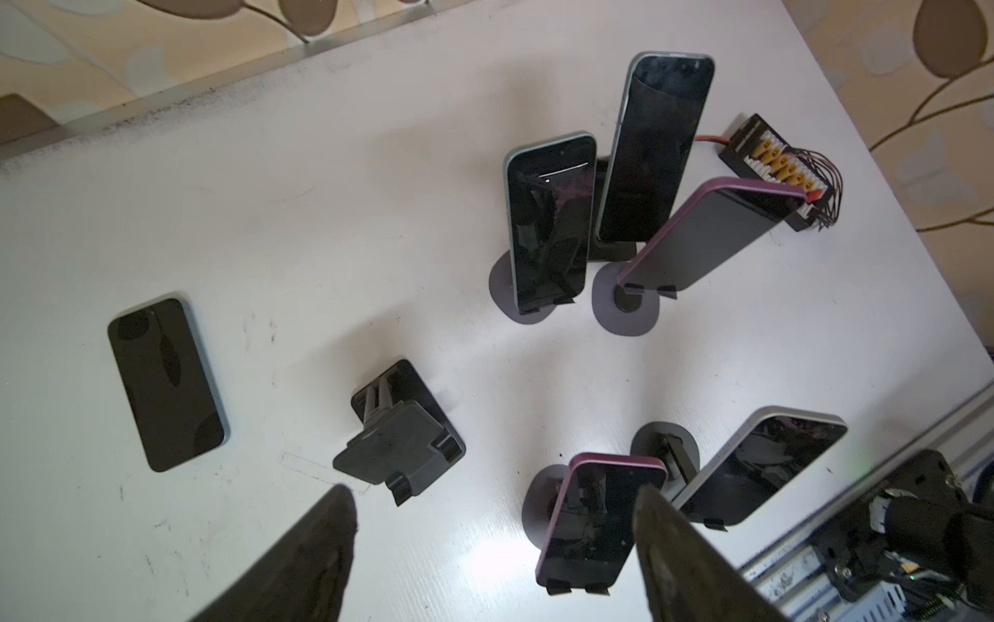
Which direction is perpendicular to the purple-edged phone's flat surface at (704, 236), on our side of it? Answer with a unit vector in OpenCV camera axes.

x=-0.04, y=0.93, z=-0.35

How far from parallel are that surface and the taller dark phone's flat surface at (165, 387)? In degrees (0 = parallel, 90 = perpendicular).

77°

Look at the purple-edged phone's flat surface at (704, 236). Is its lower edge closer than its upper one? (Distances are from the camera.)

nope

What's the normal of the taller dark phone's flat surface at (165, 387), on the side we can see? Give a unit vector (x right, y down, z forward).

x=0.08, y=-0.13, z=-0.99

